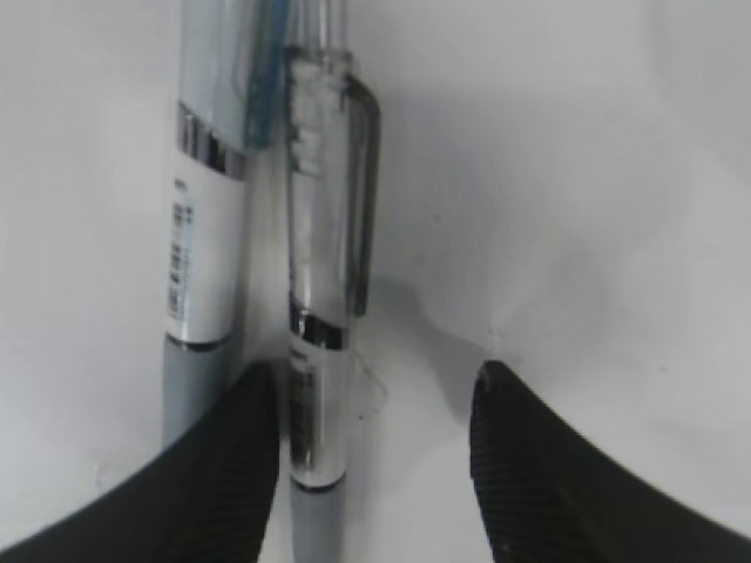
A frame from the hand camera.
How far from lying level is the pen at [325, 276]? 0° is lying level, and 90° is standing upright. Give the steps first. Ends: upper [336, 0]; lower [313, 562]
Axis, lower to upper (right, down, forward): x=0.07, y=-0.93, z=-0.37
Up: x=0.07, y=0.42, z=-0.91
Result: 3°
